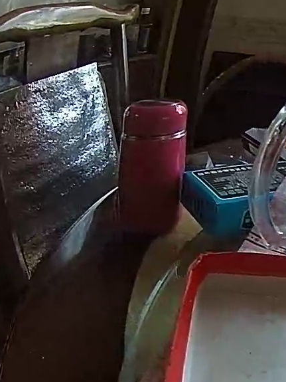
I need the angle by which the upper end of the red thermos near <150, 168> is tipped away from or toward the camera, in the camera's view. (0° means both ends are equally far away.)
13° toward

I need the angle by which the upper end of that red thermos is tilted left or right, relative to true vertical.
2° right

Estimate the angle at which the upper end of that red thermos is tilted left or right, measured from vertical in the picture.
5° right

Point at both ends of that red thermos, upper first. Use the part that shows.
<159, 100> and <147, 236>

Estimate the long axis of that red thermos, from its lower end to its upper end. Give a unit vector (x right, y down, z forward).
[-0.01, -0.96, -0.26]

